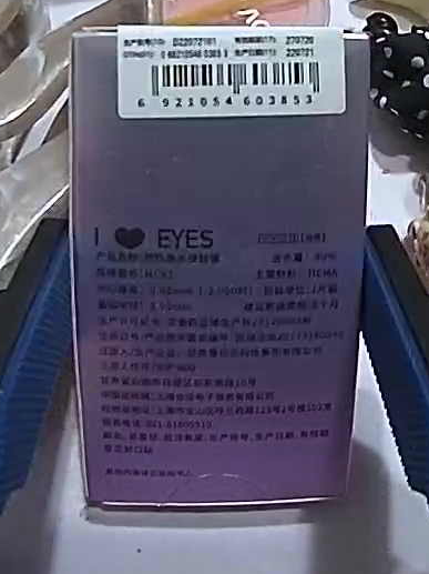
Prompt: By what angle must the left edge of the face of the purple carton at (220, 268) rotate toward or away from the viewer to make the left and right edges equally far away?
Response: turn it away from the viewer by 2°

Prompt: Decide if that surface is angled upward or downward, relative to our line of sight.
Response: down

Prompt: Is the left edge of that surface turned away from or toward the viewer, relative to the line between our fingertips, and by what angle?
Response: toward by 1°

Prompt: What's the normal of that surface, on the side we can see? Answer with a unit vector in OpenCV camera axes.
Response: x=0.03, y=0.31, z=-0.95

